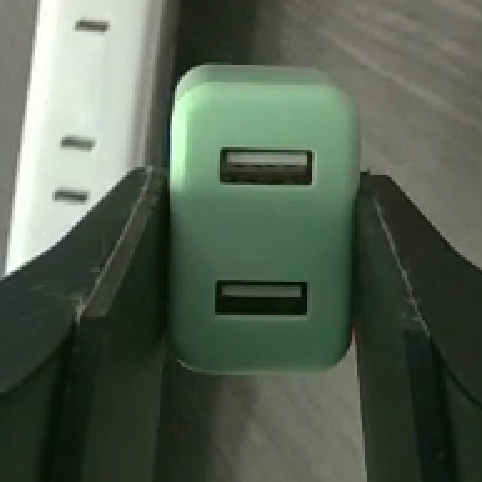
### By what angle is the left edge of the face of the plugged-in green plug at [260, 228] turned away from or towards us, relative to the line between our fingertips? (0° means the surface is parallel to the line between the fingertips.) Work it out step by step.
Normal (right, down, forward): x=0.02, y=0.25, z=-0.97
Line between the fingertips: x=1.00, y=0.01, z=-0.04
Result: Towards by 3 deg

